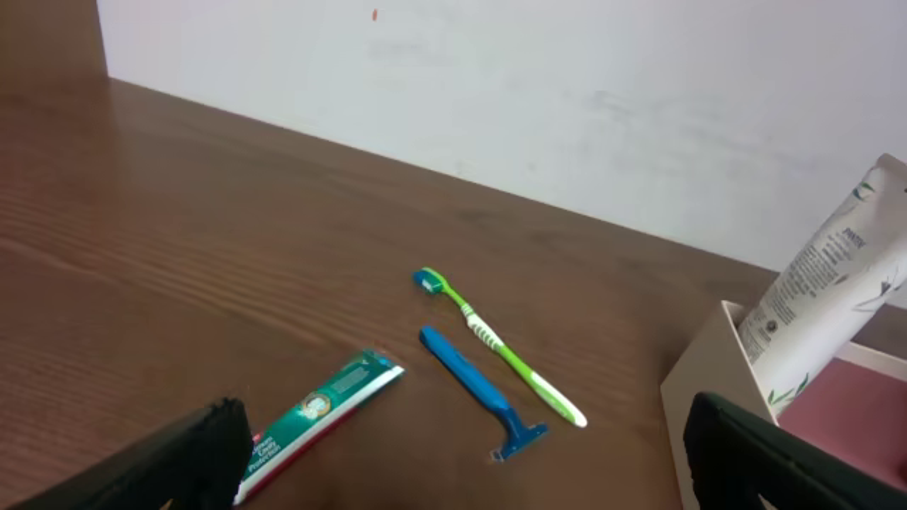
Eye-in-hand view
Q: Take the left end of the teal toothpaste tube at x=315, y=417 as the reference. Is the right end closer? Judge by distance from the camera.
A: No
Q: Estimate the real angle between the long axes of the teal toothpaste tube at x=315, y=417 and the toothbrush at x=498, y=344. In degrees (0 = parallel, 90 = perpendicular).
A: 68°
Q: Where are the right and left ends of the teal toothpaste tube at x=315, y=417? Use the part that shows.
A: x=390, y=353 and x=225, y=491
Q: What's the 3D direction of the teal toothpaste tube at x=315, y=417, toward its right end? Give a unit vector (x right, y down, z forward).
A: [0.48, -0.32, 0.82]
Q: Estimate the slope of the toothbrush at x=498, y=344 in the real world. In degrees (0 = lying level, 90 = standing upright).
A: 0°
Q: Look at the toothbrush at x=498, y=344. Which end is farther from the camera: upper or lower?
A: The upper end
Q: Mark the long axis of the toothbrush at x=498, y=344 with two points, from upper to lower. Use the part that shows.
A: x=421, y=266 and x=581, y=429
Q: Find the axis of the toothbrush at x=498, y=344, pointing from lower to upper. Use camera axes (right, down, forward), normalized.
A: [-0.59, -0.55, 0.59]
